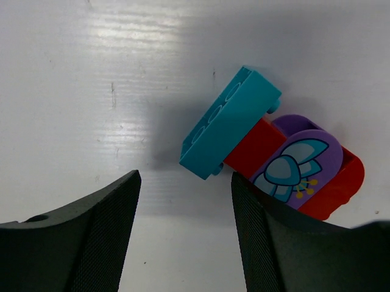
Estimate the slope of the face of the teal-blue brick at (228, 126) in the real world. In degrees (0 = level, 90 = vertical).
4°
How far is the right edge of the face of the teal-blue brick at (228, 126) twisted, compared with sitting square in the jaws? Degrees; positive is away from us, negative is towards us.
-4
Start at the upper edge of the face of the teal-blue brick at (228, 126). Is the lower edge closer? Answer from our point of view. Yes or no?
No
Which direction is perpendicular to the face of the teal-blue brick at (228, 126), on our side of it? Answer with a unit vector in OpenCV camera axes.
x=-0.07, y=0.35, z=-0.93
